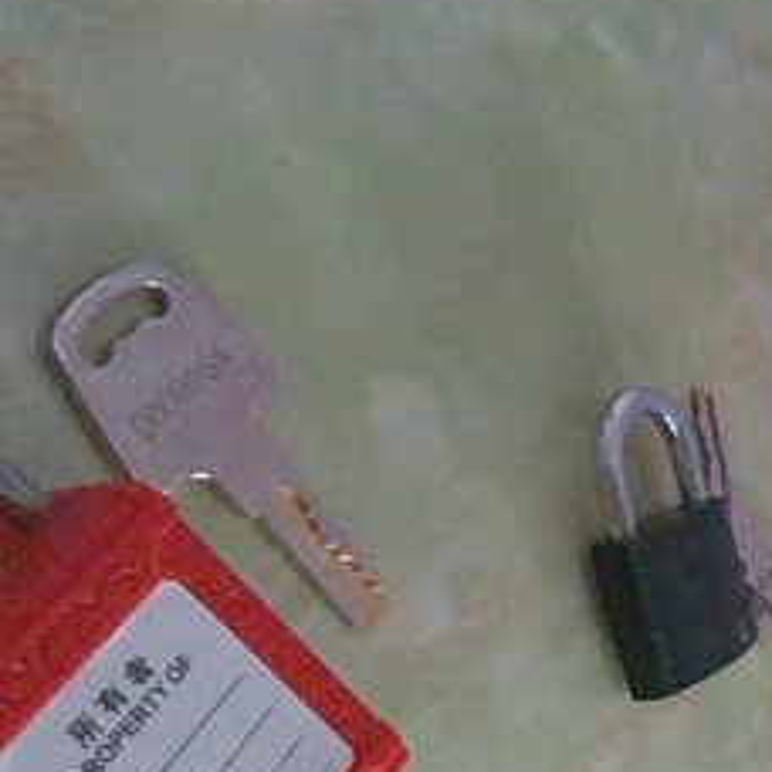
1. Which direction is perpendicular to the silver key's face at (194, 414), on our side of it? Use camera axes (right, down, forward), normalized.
[0.70, -0.14, -0.70]
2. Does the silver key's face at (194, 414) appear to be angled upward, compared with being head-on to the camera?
yes
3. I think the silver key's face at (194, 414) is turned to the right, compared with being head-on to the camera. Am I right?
yes
